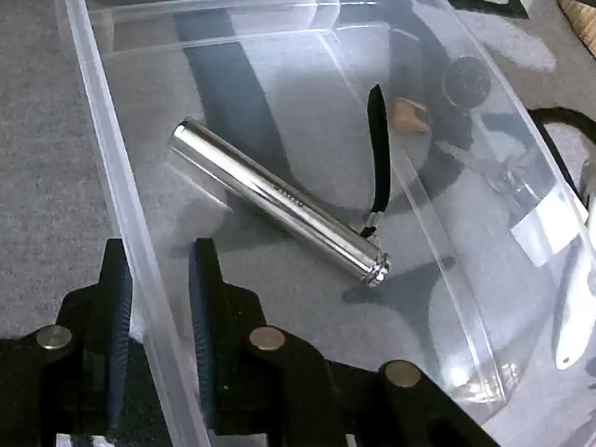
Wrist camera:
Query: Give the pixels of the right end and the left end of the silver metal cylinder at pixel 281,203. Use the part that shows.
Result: 385,276 and 175,129
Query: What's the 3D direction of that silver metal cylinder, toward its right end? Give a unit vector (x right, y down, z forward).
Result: (0.81, 0.57, 0.12)
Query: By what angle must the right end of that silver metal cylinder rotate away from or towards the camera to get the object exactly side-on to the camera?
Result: Turn it 4° towards the camera.
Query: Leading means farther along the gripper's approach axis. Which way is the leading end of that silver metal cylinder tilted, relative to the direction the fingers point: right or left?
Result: Left.
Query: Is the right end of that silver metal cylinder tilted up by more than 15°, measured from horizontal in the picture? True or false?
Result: False.
